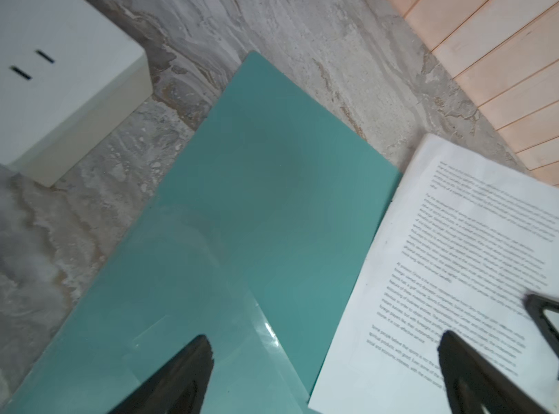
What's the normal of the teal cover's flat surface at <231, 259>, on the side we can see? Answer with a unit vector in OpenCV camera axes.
(0.30, -0.19, -0.93)
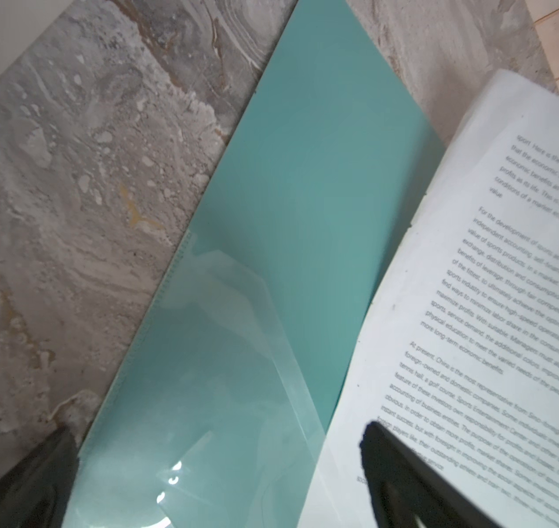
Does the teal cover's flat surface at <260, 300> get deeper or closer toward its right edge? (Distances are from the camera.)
deeper
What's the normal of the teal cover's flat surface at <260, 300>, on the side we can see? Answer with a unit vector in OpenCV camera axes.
(0.63, -0.02, -0.78)
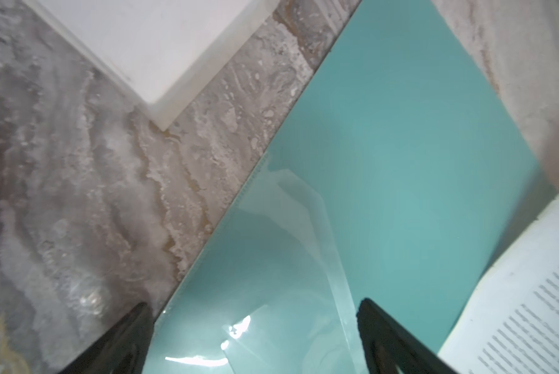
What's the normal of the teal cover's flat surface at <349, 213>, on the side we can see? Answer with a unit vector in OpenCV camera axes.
(0.39, 0.02, -0.92)
